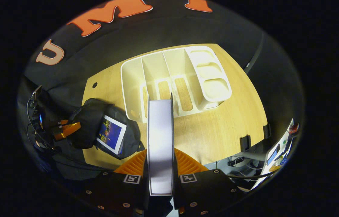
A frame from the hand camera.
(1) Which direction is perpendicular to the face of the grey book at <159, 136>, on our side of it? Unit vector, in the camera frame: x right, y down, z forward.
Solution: x=0.05, y=-0.33, z=-0.94
